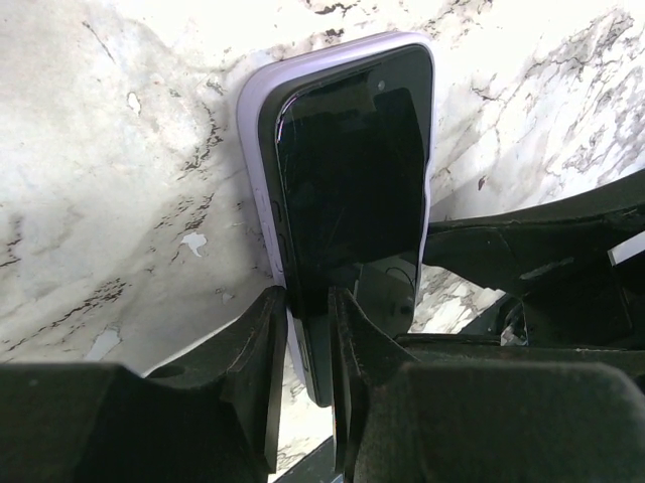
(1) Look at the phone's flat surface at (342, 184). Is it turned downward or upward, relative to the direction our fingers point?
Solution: Upward.
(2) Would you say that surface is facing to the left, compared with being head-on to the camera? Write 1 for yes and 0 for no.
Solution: 0
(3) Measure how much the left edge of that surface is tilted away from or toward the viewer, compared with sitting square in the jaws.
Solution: 41° toward the viewer.
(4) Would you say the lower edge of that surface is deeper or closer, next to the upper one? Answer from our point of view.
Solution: Deeper.
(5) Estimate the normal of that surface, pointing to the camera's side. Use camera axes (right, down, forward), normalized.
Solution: x=0.65, y=0.39, z=-0.65
